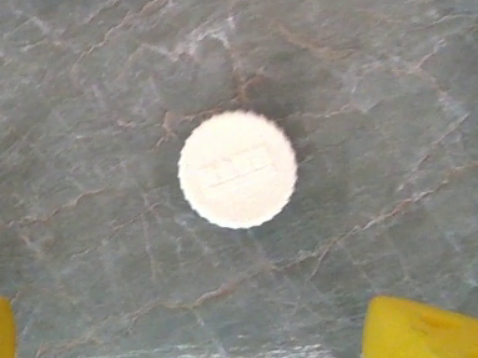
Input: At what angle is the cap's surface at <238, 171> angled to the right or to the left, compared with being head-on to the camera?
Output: Left by 3°
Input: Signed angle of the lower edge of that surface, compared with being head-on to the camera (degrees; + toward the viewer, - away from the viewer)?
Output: -7
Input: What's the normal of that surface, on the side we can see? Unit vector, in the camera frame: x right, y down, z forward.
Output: (-0.05, 0.13, -0.99)
